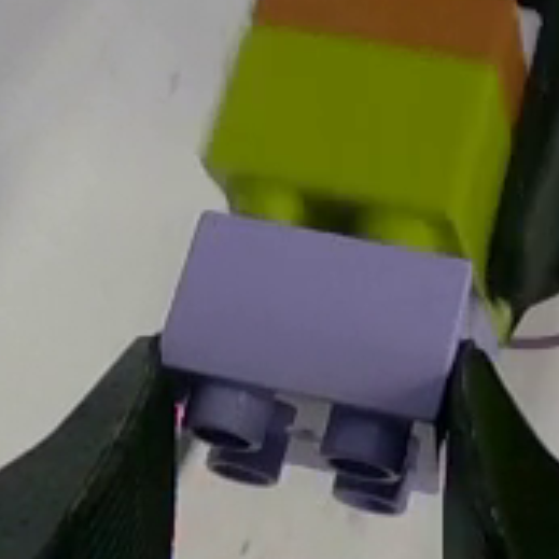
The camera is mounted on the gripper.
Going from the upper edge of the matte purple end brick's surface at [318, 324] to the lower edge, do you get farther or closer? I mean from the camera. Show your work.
Normal (right, down, forward): [-0.10, -0.35, -0.93]
Result: closer
